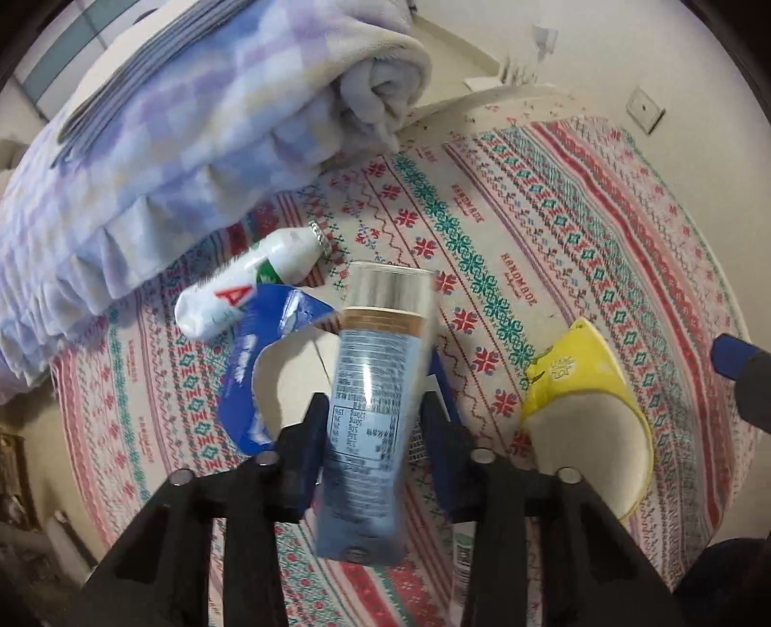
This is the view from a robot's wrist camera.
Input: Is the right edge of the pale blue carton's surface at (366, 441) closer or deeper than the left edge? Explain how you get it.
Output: Normal (right, down, forward): (-0.10, -0.35, -0.93)
Result: closer
